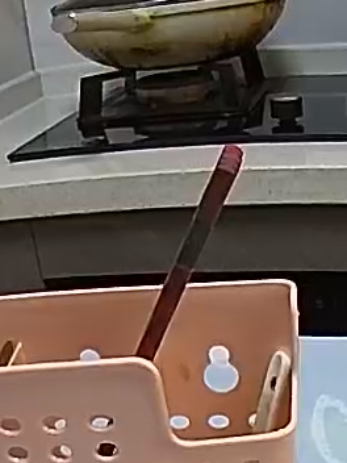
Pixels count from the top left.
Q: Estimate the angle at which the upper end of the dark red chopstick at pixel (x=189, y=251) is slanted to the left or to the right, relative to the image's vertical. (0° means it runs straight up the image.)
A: right by 24°
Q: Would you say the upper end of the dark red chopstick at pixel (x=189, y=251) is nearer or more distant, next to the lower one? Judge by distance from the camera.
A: nearer
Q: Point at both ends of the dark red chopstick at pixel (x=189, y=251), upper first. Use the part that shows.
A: (x=237, y=146) and (x=143, y=358)
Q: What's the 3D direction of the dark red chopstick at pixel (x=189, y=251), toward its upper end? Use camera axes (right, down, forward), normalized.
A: x=0.37, y=-0.88, z=-0.30
